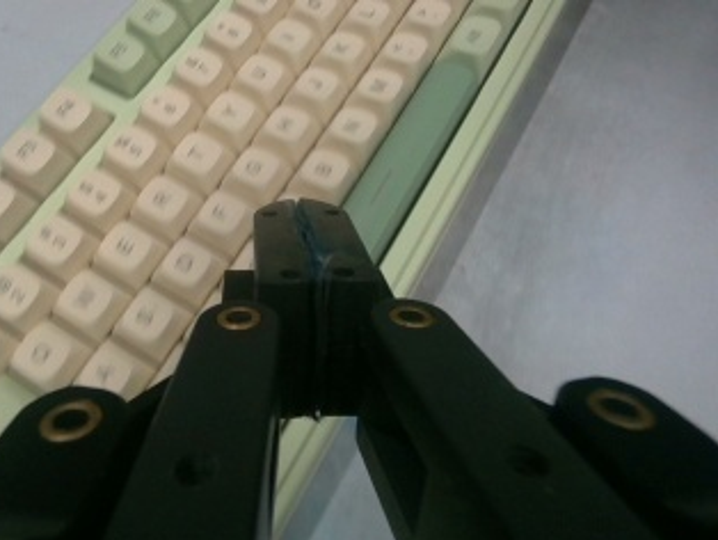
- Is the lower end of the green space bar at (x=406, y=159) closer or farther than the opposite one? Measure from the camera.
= closer
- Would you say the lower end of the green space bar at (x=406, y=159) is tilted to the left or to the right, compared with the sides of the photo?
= to the left
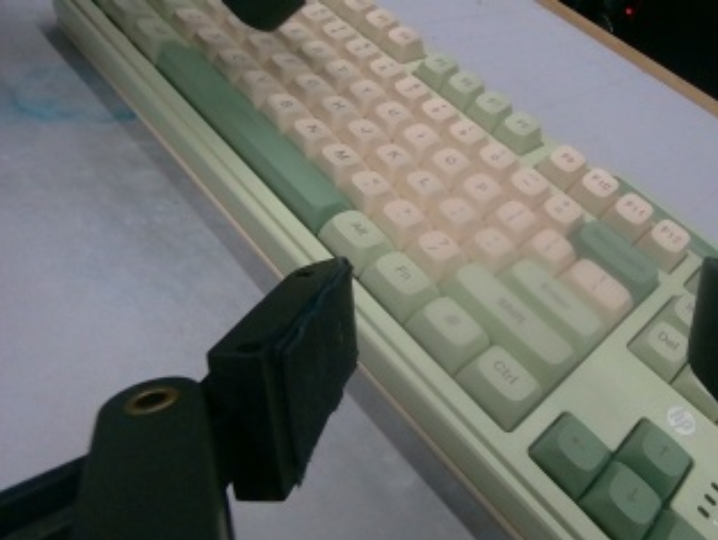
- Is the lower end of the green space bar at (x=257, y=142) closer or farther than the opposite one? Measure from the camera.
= closer
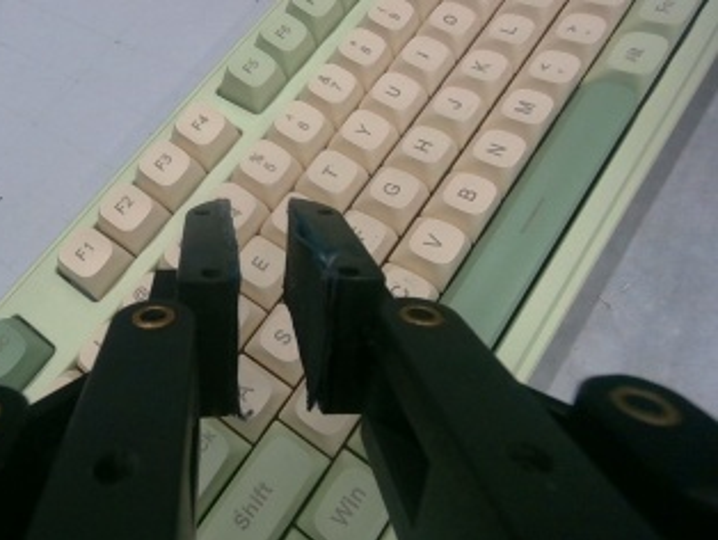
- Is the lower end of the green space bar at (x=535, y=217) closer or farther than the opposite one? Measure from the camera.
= closer
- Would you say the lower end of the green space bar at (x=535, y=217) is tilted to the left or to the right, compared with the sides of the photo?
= to the left
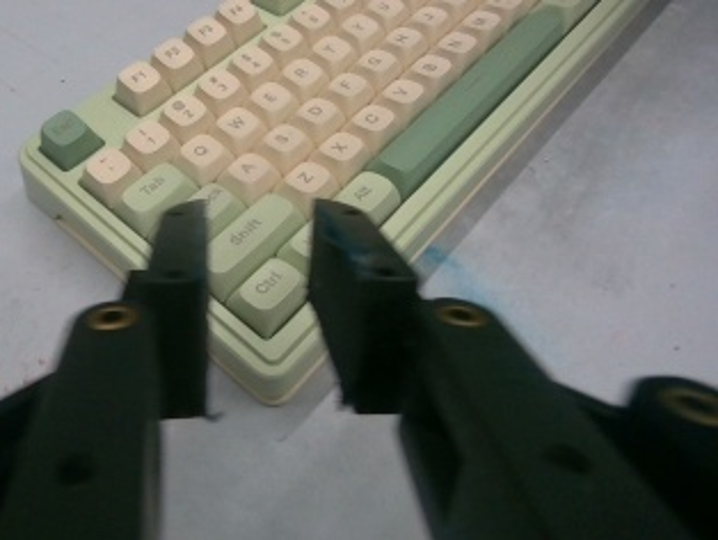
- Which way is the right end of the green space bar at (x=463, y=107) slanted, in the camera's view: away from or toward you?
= away from me
